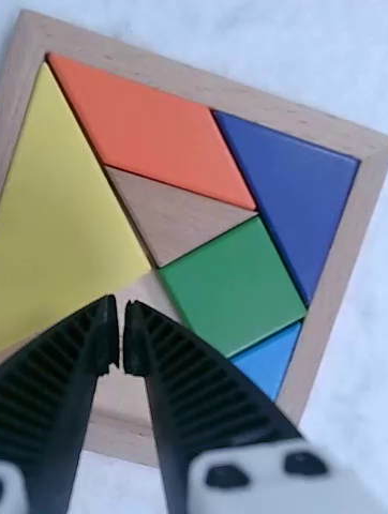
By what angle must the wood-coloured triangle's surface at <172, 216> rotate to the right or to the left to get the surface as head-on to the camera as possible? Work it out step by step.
Normal (right, down, forward): (0.15, 0.02, -0.99)
Result: turn it 6 degrees left
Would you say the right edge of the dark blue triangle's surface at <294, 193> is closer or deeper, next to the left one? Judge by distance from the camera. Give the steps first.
Normal (right, down, forward): (0.18, 0.02, -0.98)
Result: deeper
